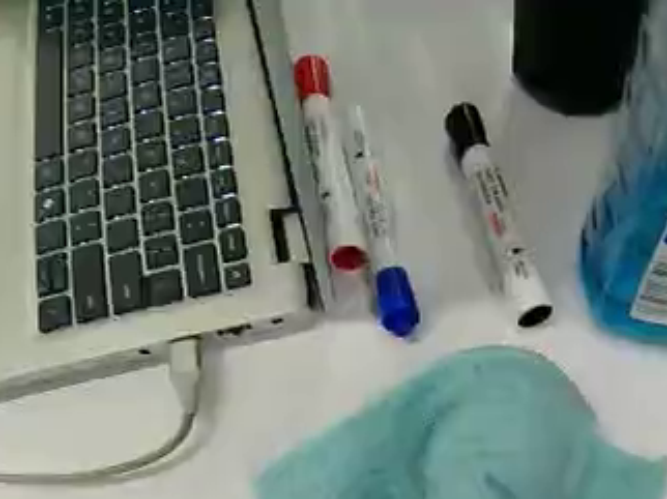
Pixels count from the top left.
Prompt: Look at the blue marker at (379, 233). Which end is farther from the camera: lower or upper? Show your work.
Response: Ends: lower (402, 337); upper (351, 107)
Axis, upper to lower (right, down, forward): (0.12, 0.76, -0.64)
Result: The upper end

